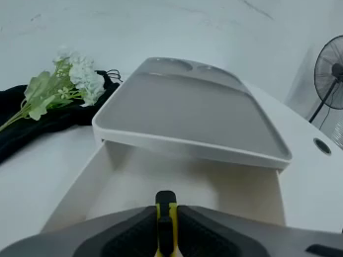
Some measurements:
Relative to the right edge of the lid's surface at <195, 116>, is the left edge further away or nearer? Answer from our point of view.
Nearer
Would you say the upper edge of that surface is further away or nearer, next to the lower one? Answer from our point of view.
Further away
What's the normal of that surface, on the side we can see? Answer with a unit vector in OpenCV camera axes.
x=0.15, y=-0.76, z=-0.64
